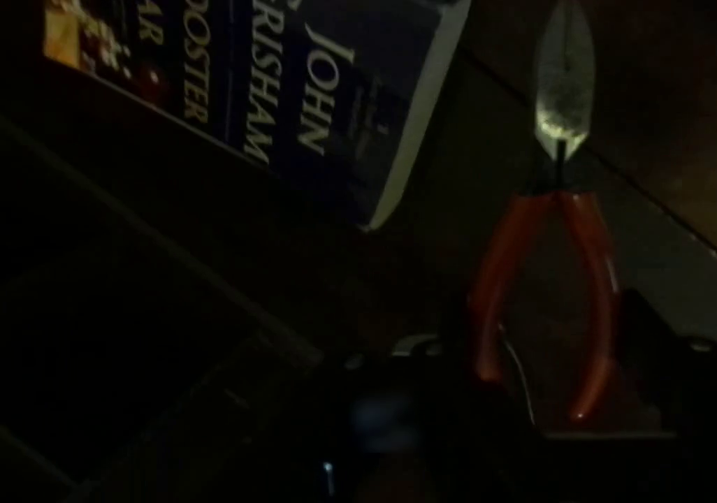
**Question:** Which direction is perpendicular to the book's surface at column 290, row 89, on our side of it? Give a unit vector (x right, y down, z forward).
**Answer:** (-0.51, 0.49, -0.70)

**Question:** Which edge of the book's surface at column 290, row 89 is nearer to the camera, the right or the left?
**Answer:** the right edge

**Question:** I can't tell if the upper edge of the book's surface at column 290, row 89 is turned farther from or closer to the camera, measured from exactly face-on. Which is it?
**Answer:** closer to the camera

